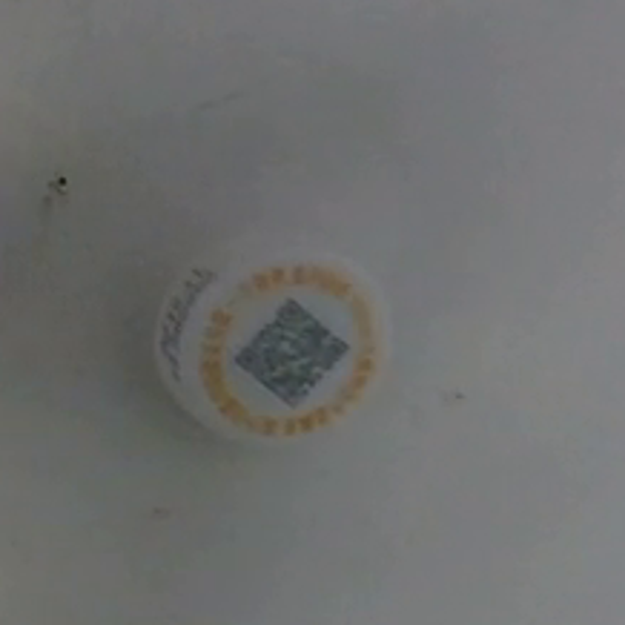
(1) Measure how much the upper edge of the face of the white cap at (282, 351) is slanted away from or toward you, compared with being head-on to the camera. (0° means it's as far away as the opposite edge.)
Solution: Toward me by 12 deg.
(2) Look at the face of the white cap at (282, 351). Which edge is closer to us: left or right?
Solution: The left edge.
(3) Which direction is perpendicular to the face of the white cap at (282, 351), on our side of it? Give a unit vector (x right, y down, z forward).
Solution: [0.33, 0.16, -0.93]
